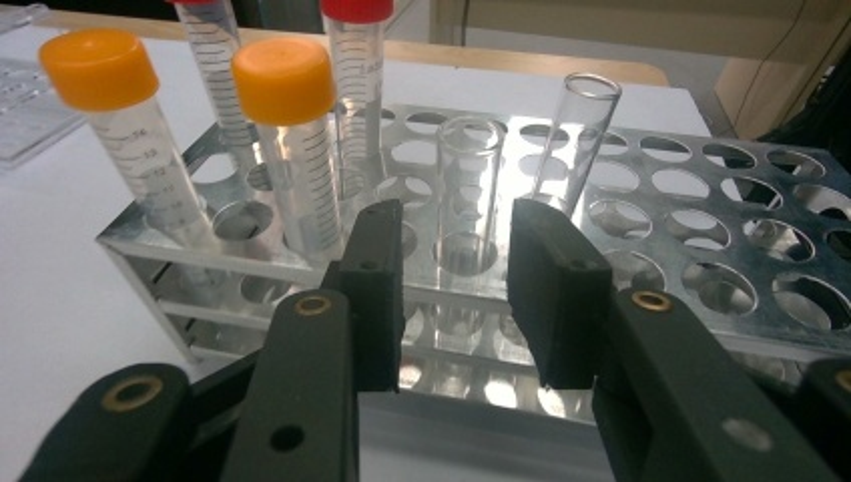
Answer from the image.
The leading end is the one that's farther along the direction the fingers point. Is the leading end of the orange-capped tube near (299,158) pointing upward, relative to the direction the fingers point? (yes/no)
No
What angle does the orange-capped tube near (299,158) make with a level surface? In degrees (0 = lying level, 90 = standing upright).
84°
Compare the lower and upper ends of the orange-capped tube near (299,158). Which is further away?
The lower end
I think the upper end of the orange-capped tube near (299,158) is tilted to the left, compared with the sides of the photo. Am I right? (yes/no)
Yes
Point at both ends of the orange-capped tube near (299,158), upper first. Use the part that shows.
(276,39) and (320,264)
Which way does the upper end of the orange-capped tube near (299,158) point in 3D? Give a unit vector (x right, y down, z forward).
[0.07, -0.64, -0.77]
